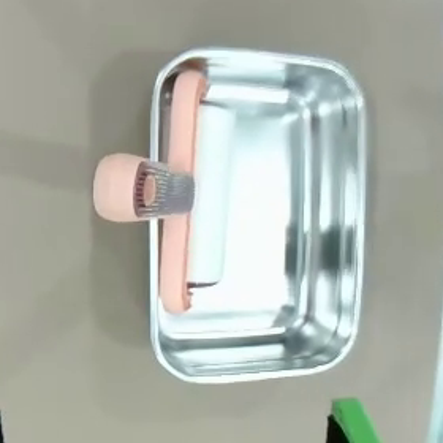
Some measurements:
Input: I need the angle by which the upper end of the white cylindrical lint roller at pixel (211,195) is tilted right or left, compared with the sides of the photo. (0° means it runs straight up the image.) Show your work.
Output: Ends: upper (218,104); lower (203,286)
Result: 4° right
